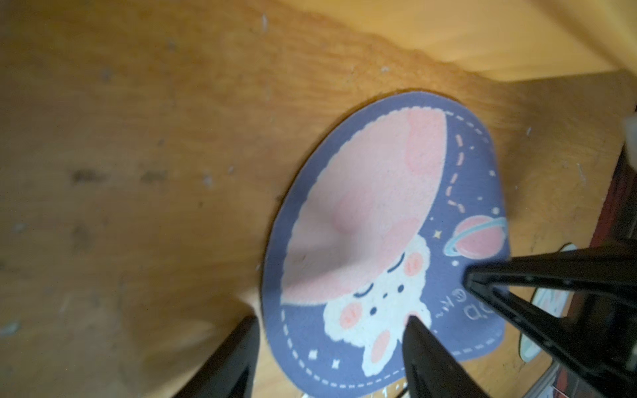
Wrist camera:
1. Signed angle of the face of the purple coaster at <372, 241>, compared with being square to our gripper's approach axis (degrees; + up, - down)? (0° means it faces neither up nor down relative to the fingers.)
12
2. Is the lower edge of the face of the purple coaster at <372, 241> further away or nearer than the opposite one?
further away
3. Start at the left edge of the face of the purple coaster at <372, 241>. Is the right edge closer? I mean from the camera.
no
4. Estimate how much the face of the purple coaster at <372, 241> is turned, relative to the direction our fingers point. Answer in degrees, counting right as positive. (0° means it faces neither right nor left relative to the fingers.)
26
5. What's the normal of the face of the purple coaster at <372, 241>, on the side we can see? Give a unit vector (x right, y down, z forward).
[0.43, 0.23, -0.88]
